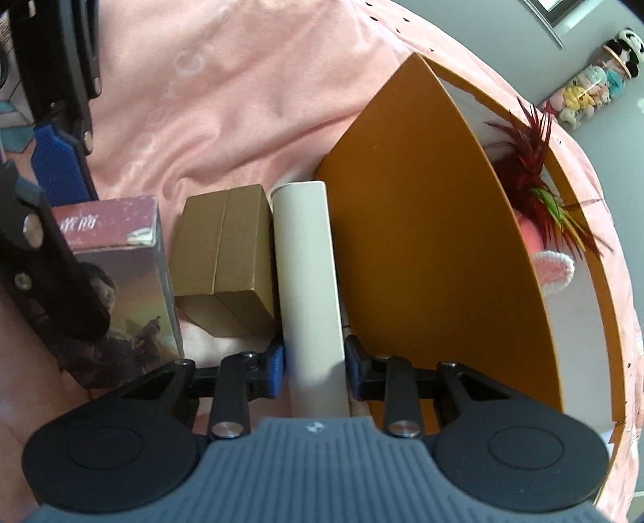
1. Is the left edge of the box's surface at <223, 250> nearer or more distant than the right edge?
More distant
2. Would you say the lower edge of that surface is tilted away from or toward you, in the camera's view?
Toward me
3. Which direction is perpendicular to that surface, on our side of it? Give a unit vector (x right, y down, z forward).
x=-0.10, y=-0.50, z=-0.86
